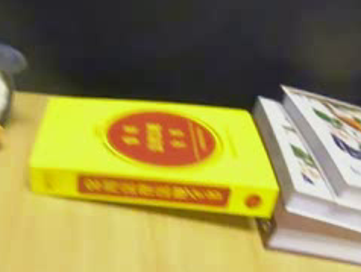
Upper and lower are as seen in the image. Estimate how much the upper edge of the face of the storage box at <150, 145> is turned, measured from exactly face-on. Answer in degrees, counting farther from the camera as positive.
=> 57
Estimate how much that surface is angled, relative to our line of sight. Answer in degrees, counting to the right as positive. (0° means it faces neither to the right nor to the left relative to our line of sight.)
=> 8
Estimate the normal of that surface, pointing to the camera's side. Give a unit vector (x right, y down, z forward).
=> (0.11, -0.84, -0.53)
